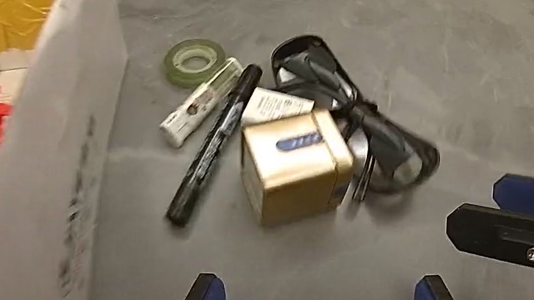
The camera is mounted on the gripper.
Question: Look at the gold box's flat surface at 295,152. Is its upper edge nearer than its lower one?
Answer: no

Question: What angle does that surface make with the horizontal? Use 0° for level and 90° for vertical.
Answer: 2°

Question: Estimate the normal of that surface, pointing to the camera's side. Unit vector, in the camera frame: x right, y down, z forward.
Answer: (0.07, -0.55, -0.83)

